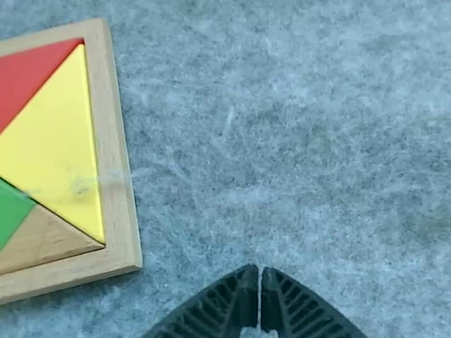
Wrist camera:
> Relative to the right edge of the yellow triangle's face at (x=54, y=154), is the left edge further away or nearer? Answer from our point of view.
further away
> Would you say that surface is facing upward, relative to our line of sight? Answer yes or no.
yes
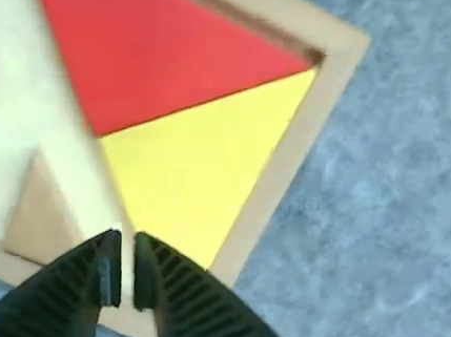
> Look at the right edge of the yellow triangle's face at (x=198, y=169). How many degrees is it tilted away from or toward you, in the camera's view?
6° away
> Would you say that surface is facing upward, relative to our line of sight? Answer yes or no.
no
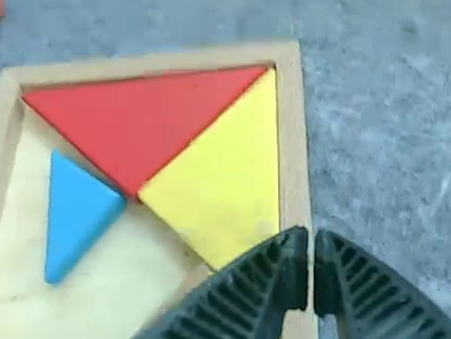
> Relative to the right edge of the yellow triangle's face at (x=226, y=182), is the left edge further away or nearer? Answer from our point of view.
further away
